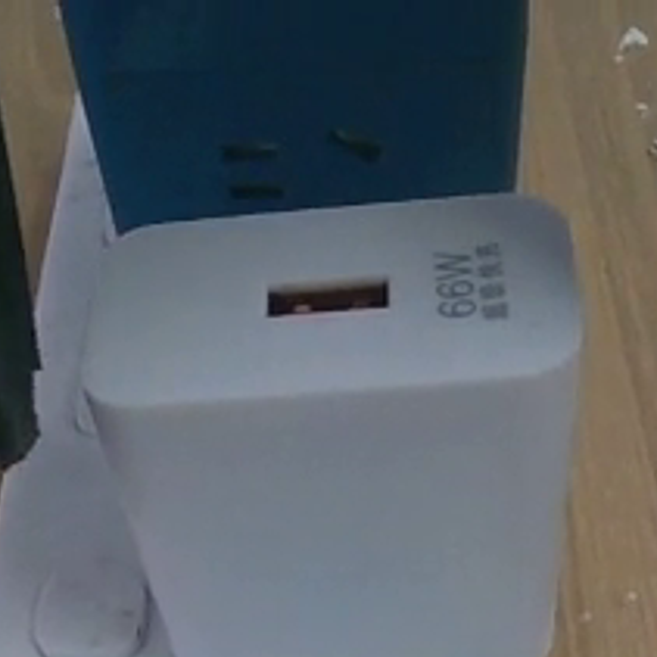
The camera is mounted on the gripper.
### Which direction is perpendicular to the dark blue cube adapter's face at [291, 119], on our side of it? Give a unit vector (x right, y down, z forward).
(0.01, 0.64, -0.77)

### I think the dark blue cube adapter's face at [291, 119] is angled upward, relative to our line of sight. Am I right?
no

